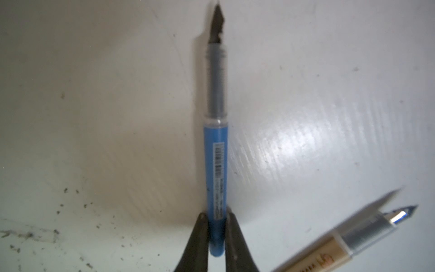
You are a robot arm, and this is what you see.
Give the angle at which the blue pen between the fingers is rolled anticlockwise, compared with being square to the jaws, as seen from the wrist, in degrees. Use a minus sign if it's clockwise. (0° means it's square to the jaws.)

0

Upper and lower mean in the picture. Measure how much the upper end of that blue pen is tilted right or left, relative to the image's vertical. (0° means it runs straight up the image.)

0°

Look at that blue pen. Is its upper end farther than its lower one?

No

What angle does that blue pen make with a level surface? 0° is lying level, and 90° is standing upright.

6°

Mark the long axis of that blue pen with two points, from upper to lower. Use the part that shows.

(216,4) and (217,256)

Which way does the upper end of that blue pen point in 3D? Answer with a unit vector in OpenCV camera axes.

x=0.00, y=-0.97, z=-0.24

